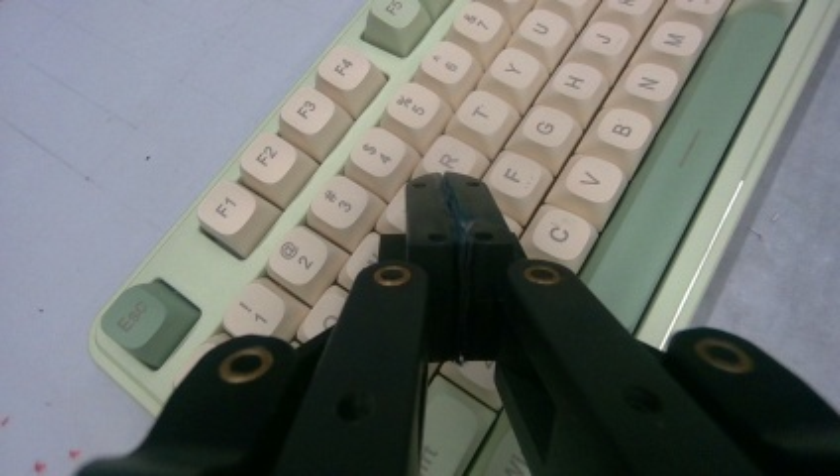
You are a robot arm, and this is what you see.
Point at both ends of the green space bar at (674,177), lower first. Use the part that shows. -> (604,317) and (762,1)
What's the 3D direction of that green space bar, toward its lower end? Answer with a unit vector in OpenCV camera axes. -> [-0.53, 0.81, -0.24]
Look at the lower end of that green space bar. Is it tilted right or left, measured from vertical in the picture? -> left
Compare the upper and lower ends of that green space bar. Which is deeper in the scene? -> the upper end
